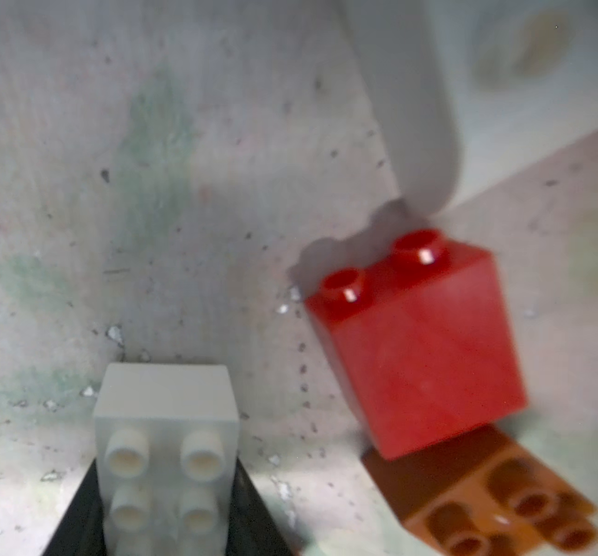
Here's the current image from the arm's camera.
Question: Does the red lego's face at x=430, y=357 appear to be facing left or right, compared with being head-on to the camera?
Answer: Right.

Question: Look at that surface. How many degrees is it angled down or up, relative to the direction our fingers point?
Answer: Up by 7 degrees.

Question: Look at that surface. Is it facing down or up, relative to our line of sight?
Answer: Down.

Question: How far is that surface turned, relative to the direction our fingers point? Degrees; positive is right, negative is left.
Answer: -2

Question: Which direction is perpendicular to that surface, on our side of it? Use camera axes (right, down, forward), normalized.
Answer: (0.35, 0.31, -0.88)

